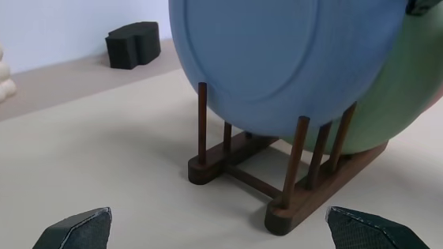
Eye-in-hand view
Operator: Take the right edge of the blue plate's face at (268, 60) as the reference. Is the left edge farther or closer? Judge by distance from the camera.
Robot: Farther.
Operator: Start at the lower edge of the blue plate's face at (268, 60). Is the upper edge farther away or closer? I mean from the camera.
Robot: Closer.
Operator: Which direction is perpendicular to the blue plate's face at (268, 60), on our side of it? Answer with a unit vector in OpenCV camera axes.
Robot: [-0.69, 0.33, -0.64]
